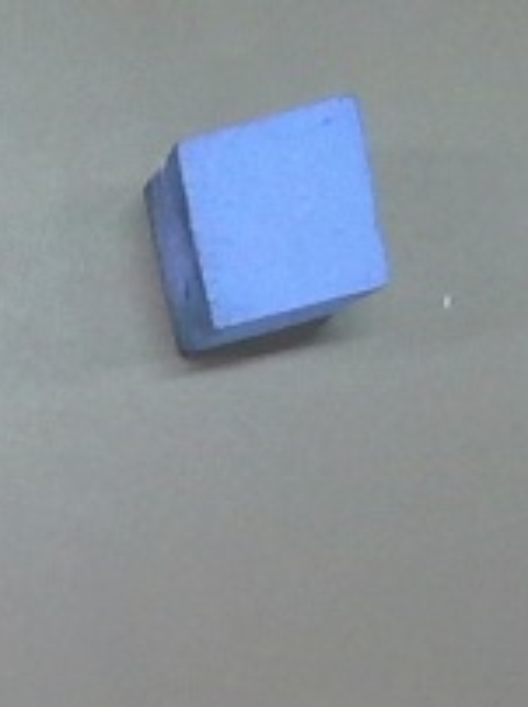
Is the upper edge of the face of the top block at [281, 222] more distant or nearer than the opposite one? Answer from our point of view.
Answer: More distant
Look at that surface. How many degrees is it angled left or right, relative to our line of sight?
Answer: Right by 11°
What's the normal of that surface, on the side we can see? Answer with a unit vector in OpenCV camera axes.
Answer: x=0.18, y=-0.08, z=-0.98
